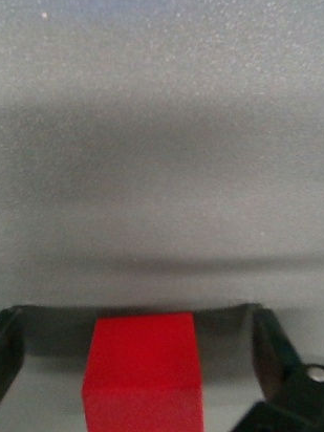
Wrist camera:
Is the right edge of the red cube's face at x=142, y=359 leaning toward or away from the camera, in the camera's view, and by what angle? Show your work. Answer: Normal (right, down, forward): (-0.06, -0.88, -0.47)
Result: toward by 7 degrees
